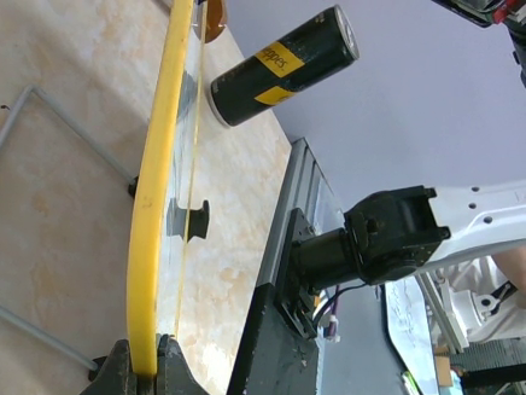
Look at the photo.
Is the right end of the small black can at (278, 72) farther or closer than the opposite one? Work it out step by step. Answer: Ends: right (351, 28); left (214, 111)
Axis, left to right (right, down, forward): x=0.86, y=-0.37, z=-0.36
Result: Closer.
